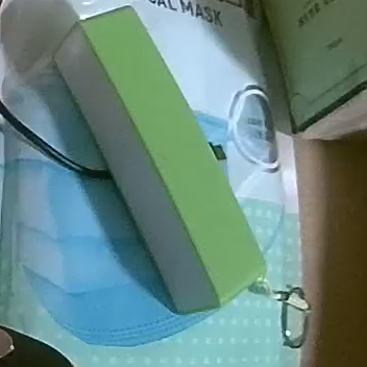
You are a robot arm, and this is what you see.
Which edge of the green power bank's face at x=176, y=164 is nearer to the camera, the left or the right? Left
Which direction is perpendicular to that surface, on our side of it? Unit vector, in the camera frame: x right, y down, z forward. [0.50, -0.22, -0.84]
